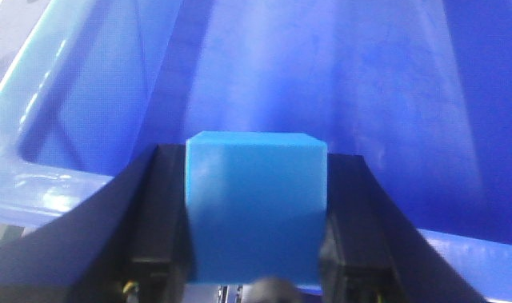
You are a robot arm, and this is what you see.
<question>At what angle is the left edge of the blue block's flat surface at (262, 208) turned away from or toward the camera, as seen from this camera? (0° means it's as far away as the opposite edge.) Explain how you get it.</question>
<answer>Normal (right, down, forward): (0.04, 0.17, -0.98)
Result: 3 degrees toward</answer>
